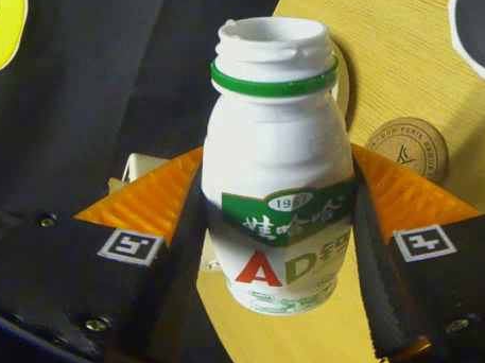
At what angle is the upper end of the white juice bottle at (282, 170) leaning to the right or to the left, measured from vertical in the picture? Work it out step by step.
Ends: upper (269, 16); lower (298, 316)
Result: 6° left.
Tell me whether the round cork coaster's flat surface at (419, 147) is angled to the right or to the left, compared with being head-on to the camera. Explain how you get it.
Normal (right, down, forward): x=-0.84, y=-0.21, z=-0.49
Result: Left.
